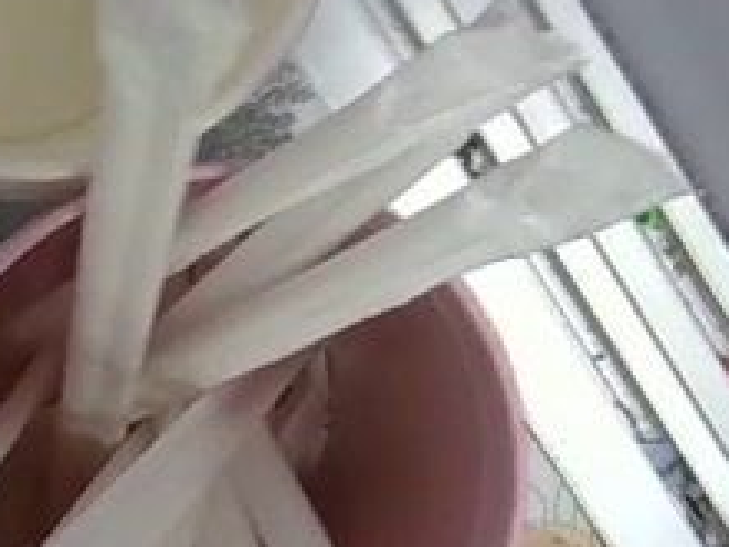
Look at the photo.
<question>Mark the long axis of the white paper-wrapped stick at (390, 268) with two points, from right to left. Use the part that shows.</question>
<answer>(665, 139) and (148, 383)</answer>
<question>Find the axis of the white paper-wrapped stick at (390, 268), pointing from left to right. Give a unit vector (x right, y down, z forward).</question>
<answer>(0.61, -0.28, -0.74)</answer>
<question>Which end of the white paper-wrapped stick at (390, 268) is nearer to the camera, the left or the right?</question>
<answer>right</answer>
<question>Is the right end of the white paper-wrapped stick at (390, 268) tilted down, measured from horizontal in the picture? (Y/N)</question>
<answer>N</answer>
